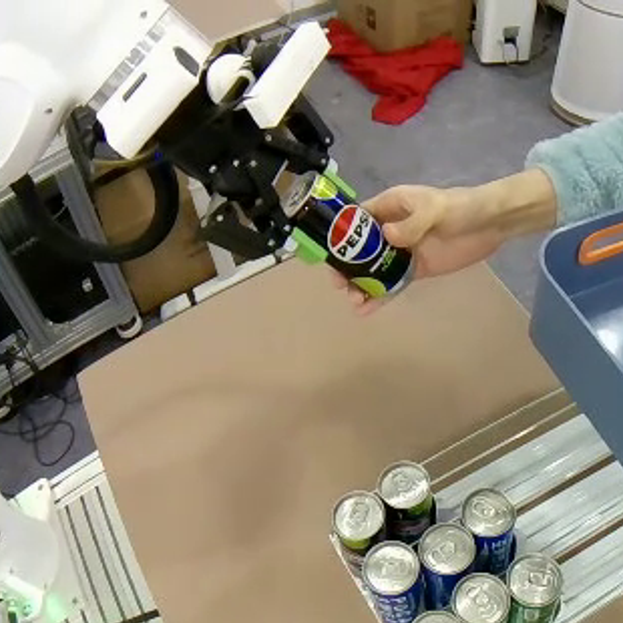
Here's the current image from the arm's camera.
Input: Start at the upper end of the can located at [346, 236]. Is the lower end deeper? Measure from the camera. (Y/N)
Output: Y
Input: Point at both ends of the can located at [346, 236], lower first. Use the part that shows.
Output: [398, 290] and [293, 182]
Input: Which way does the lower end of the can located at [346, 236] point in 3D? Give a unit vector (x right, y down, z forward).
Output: (0.68, 0.60, 0.42)
